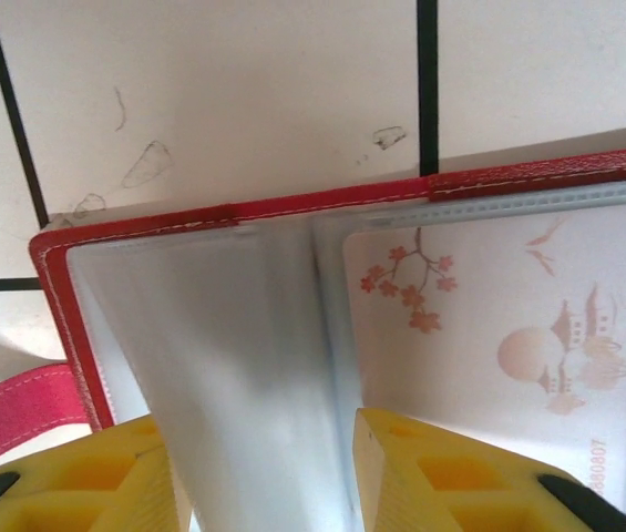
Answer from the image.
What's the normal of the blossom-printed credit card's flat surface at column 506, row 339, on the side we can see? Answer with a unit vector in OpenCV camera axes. [-0.16, 0.30, -0.94]
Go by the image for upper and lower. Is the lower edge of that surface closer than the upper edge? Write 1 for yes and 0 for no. 0
